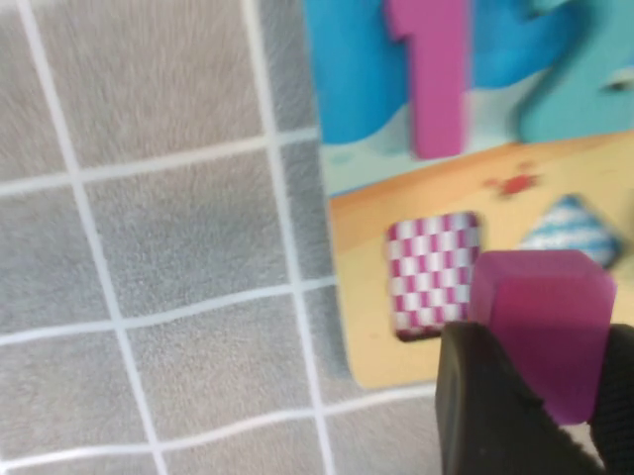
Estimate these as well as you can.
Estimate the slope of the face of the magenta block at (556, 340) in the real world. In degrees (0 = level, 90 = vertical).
1°.
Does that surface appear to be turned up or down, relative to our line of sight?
Down.
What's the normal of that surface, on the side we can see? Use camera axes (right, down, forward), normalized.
(-0.03, 0.36, -0.93)
